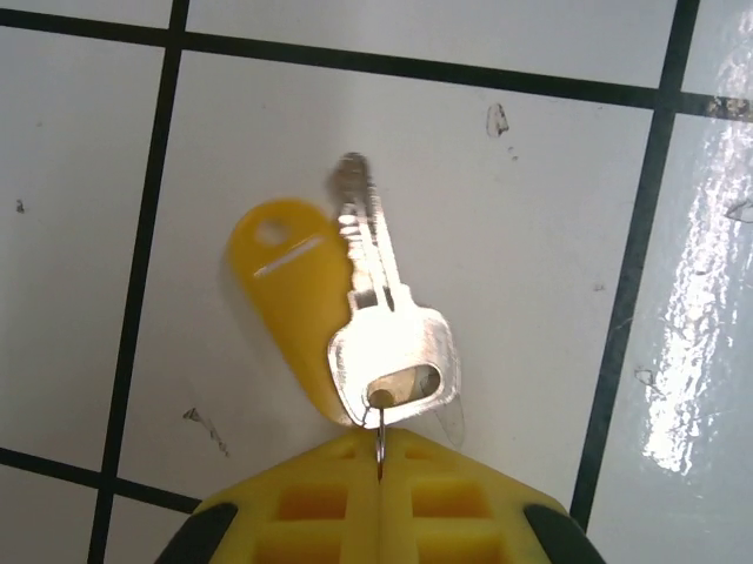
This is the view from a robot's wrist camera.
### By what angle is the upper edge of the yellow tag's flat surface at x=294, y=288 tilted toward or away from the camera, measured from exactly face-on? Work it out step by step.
Normal (right, down, forward): [-0.13, 0.01, -0.99]
Result: 1 degree toward the camera

